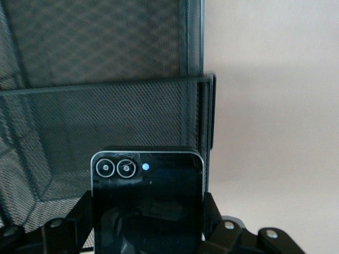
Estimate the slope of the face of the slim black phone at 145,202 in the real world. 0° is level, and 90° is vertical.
20 deg
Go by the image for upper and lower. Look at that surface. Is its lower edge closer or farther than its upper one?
farther
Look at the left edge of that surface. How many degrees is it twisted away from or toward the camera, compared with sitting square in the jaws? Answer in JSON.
{"direction": "away", "degrees": 3}
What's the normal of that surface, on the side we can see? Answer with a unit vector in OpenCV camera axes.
[-0.01, 0.08, -1.00]
